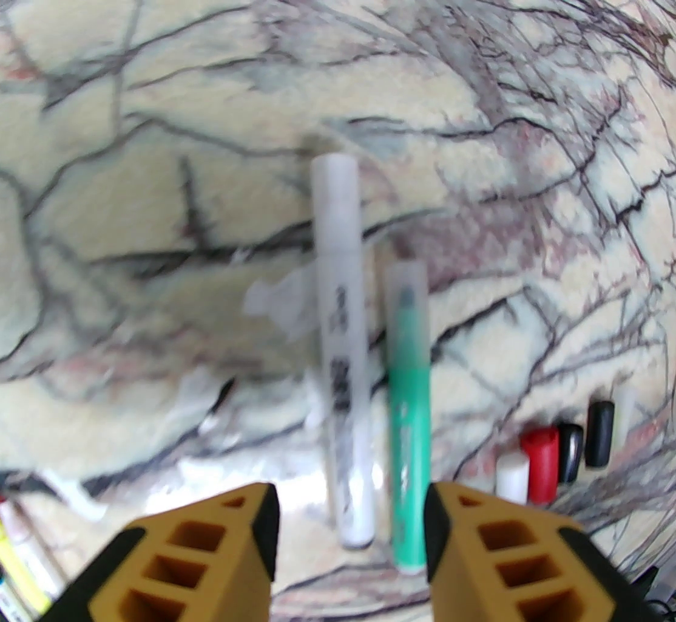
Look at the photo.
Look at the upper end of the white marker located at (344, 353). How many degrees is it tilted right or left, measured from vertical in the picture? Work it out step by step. Ends: upper (333, 153); lower (356, 548)
Result: Left by 3°.
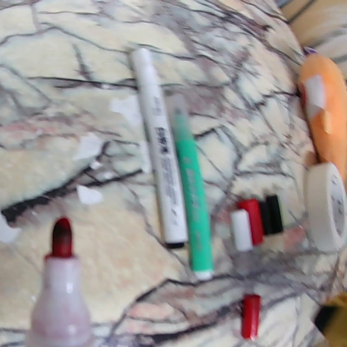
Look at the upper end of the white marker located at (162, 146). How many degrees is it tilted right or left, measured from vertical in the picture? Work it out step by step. Ends: upper (139, 48); lower (176, 247)
Result: Left by 11°.
